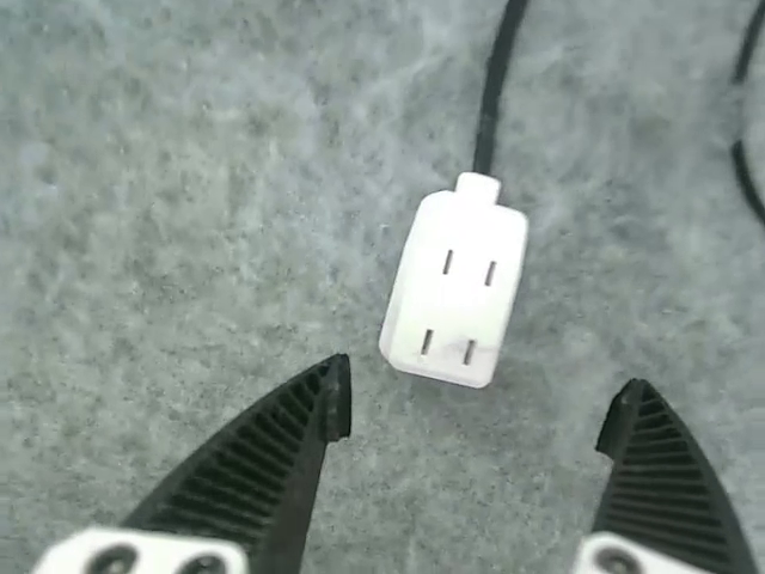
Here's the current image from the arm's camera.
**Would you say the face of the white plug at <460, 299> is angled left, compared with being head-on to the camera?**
No

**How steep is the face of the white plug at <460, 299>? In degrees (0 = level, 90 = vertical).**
5°

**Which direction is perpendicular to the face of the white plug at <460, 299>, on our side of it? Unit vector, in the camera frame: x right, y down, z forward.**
x=0.11, y=0.09, z=-0.99

